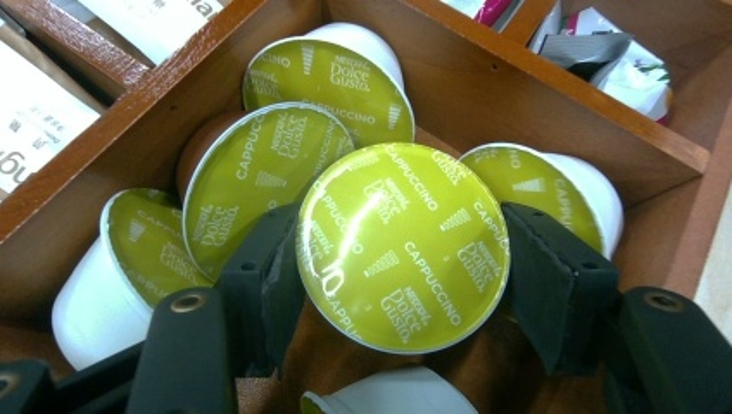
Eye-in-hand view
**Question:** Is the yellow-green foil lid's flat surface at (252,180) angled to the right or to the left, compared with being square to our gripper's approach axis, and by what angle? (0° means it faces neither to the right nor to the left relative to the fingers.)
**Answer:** To the right by 36°.

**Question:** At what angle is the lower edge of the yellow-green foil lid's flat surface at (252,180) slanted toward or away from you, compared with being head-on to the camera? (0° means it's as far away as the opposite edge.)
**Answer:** Away from me by 15°.

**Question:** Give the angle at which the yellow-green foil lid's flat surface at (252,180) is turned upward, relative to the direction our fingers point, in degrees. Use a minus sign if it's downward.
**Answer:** -5

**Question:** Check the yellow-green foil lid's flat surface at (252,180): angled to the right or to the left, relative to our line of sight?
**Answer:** To the right.

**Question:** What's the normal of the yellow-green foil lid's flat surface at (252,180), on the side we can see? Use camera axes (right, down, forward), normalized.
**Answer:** [0.59, 0.31, -0.75]

